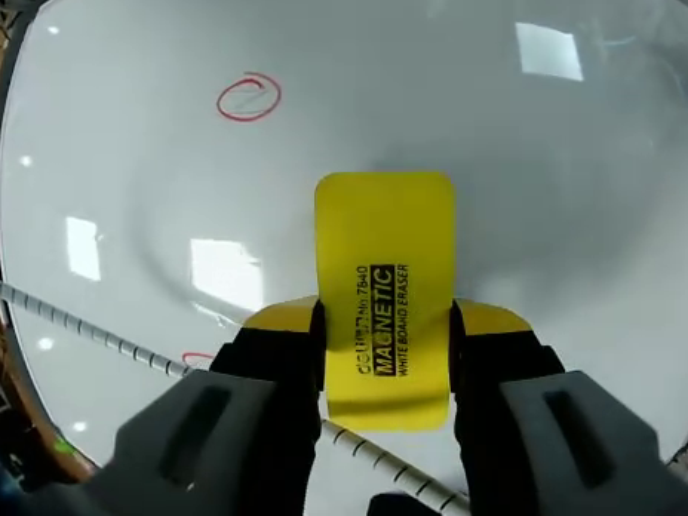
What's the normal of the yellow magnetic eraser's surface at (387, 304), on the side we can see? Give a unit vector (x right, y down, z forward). [-0.14, 0.14, -0.98]
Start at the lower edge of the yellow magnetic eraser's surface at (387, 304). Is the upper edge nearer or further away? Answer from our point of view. Nearer.
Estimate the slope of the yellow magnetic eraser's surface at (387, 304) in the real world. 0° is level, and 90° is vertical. 3 degrees.
